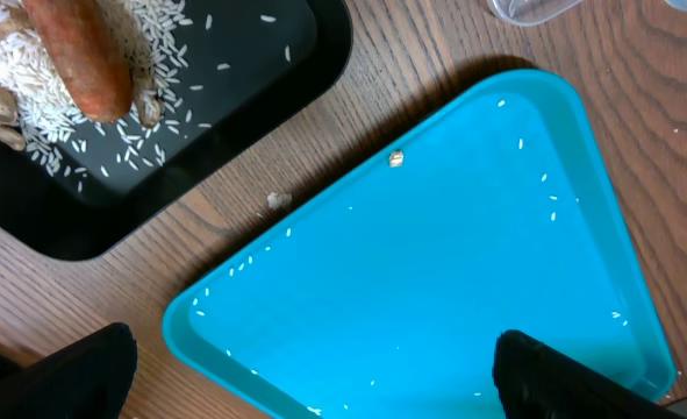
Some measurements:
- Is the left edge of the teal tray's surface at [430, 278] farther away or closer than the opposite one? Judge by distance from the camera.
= closer
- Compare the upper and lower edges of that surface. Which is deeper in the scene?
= lower
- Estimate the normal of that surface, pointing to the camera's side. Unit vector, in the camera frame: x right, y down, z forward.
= x=0.17, y=0.50, z=-0.85
